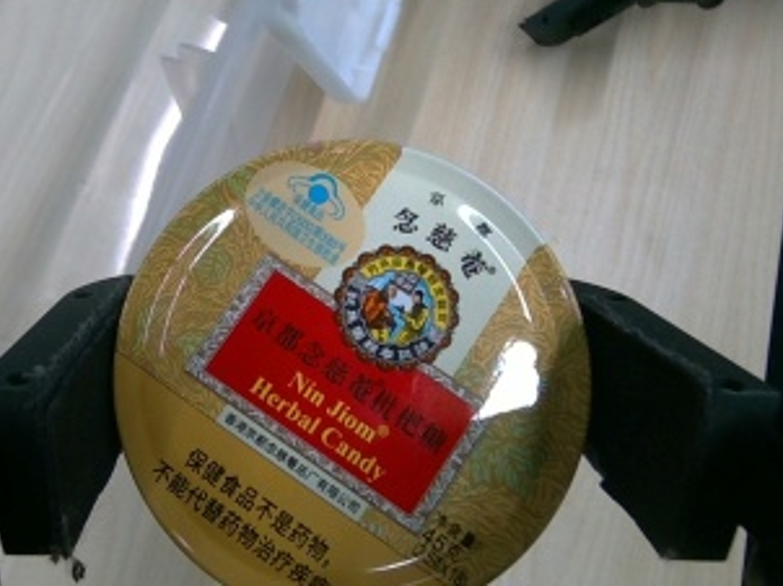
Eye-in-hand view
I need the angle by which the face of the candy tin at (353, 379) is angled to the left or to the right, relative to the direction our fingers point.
0°.
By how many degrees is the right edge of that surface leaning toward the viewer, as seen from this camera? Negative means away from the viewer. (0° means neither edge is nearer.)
-6
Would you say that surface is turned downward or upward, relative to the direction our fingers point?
Up.
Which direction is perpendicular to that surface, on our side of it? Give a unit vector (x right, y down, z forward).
[0.17, -0.07, -0.98]
